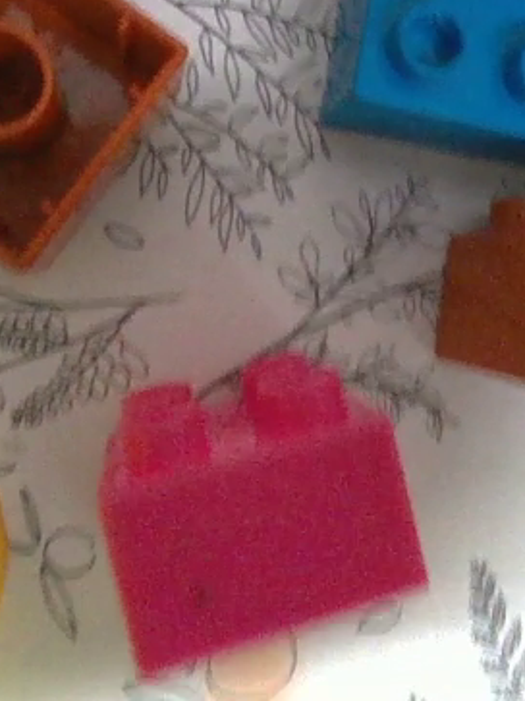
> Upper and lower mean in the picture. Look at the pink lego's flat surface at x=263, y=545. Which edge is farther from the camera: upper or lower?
The lower edge.
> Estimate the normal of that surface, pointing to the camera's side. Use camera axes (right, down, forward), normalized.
[0.12, 0.07, -0.99]
